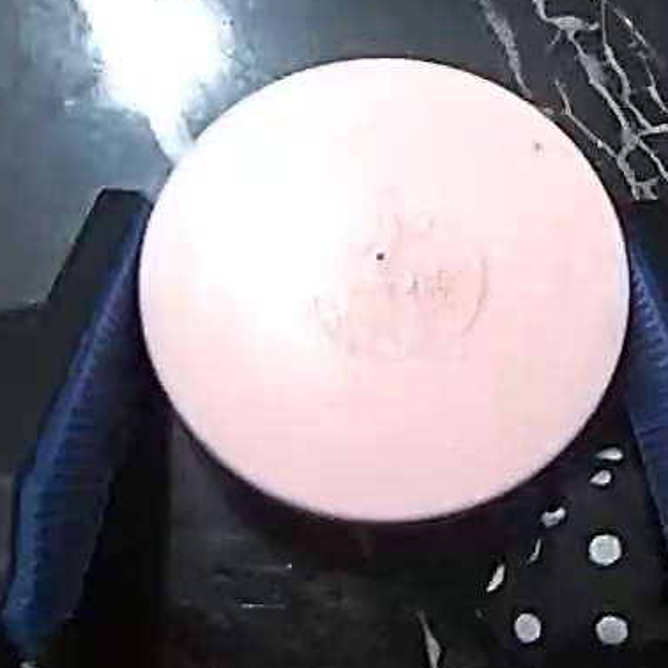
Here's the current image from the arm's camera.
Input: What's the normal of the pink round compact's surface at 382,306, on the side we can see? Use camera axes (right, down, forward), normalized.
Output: x=0.02, y=-0.21, z=-0.98
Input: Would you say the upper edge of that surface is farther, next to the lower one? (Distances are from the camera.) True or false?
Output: true
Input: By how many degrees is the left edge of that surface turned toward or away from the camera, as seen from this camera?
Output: toward by 3°
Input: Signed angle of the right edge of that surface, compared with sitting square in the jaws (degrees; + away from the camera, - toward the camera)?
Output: 2
